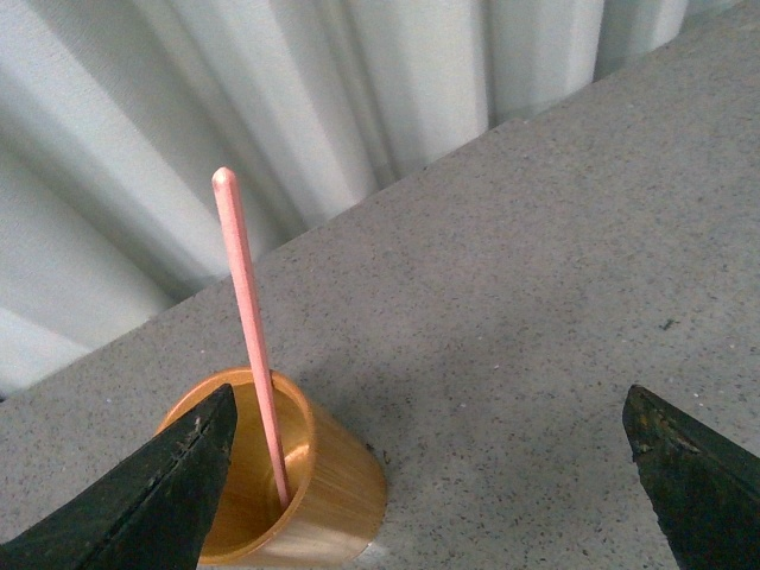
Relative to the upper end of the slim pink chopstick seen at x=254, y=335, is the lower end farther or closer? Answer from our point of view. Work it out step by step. Ends: lower x=287, y=507; upper x=222, y=167
Axis, upper to lower (right, down, forward): (0.03, 0.88, 0.47)
Result: farther
